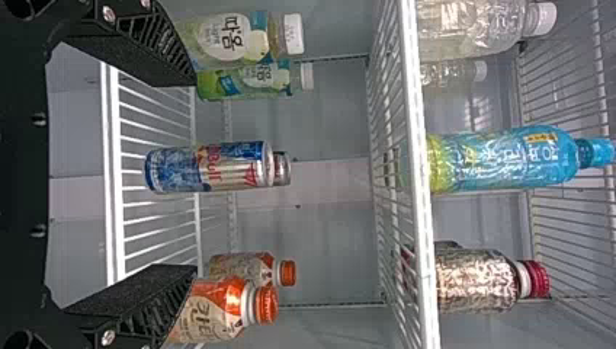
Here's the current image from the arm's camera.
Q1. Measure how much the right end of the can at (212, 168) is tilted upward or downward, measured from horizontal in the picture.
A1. 5° up.

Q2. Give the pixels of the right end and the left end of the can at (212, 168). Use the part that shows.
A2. (273, 162) and (144, 174)

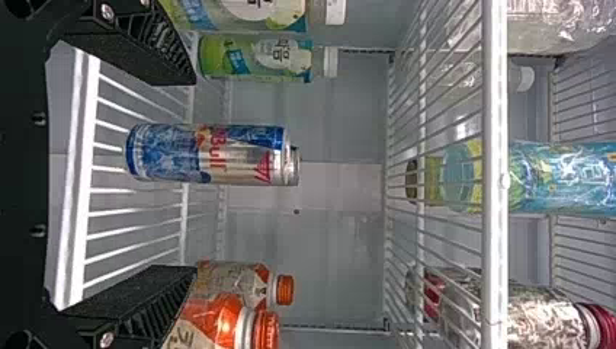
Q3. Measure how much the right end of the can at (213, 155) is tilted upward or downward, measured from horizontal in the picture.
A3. 2° down.

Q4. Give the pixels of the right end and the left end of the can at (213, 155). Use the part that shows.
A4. (289, 157) and (125, 152)

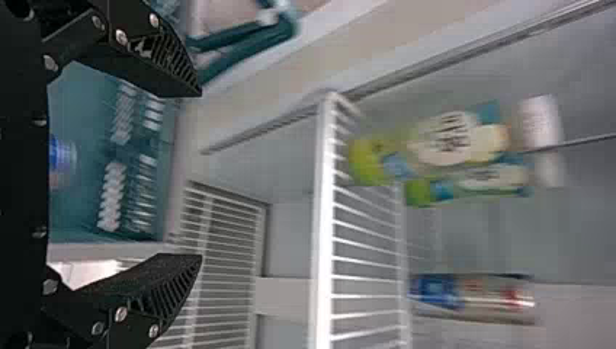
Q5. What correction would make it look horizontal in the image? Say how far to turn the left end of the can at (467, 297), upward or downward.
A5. Turn it 5° down.

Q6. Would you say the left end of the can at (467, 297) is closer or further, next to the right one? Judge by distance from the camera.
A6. Further.

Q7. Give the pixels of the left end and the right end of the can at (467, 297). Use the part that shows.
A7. (408, 292) and (535, 304)

